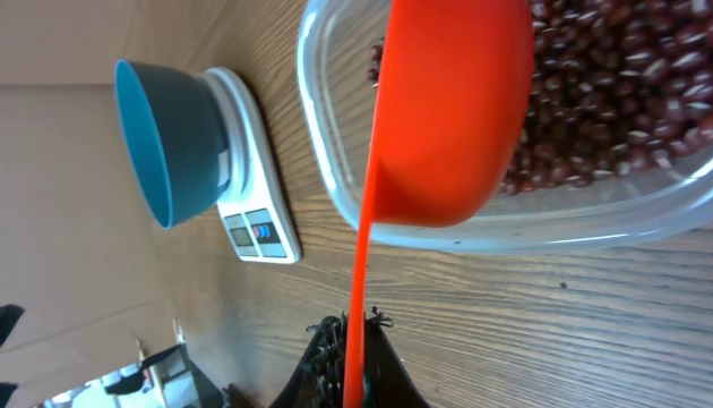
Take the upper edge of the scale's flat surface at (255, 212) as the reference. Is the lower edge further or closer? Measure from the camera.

further

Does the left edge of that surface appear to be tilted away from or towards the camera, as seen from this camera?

away from the camera

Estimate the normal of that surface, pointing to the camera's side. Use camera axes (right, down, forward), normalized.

x=-0.72, y=0.34, z=-0.61

